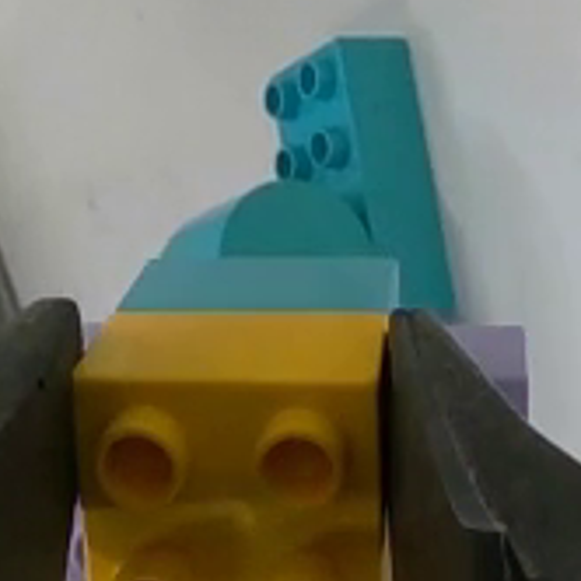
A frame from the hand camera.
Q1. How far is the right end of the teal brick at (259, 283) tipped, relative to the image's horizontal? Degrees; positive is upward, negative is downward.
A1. 0

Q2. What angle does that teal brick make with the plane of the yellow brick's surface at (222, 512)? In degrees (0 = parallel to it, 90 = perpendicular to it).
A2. 3°

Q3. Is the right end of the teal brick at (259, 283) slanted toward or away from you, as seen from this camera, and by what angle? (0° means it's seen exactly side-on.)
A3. 5° toward

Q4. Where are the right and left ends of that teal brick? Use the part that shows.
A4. (397, 282) and (120, 284)

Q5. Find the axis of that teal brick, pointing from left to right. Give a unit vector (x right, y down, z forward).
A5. x=1.00, y=-0.01, z=-0.06

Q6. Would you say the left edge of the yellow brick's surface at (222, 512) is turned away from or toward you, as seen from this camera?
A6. away

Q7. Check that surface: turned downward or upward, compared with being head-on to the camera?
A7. down

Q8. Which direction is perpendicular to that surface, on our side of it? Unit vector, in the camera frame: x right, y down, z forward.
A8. x=-0.11, y=0.33, z=-0.94

